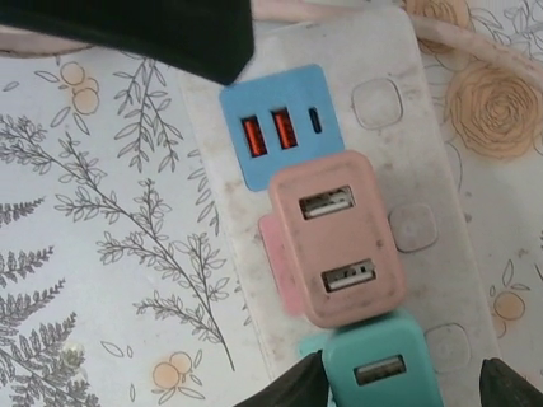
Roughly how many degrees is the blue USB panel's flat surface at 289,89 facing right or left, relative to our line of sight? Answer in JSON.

{"direction": "left", "degrees": 7}

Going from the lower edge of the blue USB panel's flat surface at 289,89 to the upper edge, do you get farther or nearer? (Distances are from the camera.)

farther

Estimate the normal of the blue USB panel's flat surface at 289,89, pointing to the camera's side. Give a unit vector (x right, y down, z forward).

x=-0.17, y=-0.12, z=-0.98

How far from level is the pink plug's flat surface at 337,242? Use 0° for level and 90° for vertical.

0 degrees

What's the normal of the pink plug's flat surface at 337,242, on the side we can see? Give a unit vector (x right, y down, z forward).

x=-0.17, y=-0.13, z=-0.98

